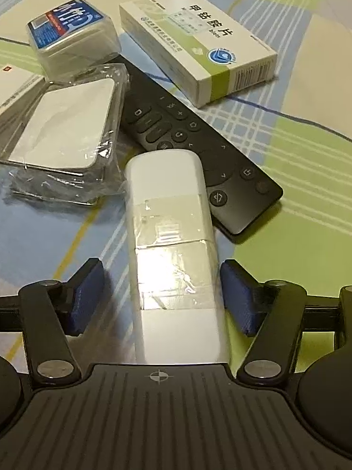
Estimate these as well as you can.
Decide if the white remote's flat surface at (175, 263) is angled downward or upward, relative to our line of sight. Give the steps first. Normal (right, down, forward): x=-0.04, y=-0.35, z=-0.94
Result: upward
